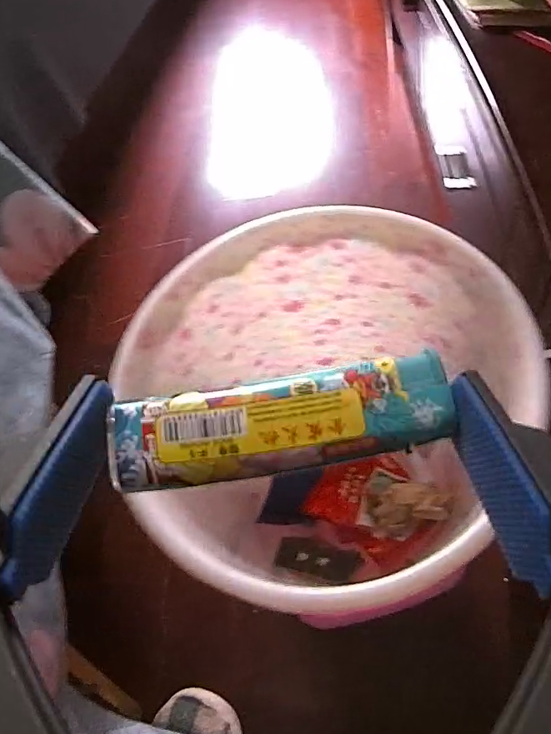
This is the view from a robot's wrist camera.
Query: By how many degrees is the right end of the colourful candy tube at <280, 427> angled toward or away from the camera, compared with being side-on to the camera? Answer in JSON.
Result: {"direction": "away", "degrees": 2}
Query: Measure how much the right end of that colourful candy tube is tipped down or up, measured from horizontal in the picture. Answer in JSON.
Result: {"direction": "up", "degrees": 10}
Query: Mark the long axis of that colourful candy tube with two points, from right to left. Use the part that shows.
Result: <450, 390> and <107, 449>
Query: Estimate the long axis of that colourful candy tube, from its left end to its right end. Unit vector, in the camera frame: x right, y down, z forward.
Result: (0.98, -0.17, 0.05)
